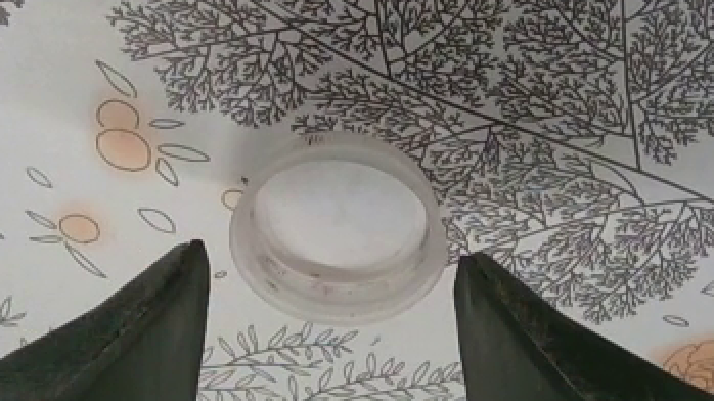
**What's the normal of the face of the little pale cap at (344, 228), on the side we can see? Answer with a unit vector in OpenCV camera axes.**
x=-0.03, y=0.58, z=-0.81

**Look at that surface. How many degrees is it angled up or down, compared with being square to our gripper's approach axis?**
17° up.

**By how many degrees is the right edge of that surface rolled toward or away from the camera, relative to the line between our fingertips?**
2° toward the camera.

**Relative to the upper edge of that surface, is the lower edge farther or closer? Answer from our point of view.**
Farther.

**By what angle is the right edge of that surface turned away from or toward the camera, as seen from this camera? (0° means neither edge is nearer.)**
3° toward the camera.

